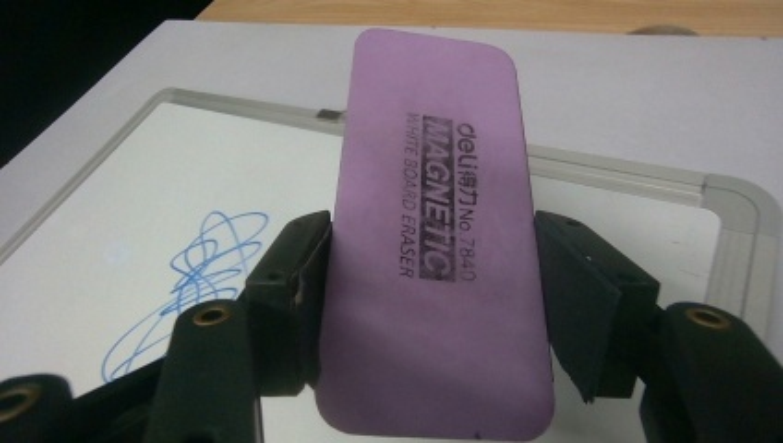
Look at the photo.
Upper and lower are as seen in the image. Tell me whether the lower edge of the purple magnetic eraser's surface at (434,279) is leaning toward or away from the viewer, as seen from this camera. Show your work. Normal (right, down, forward): x=-0.02, y=-0.33, z=-0.94
Result: Toward
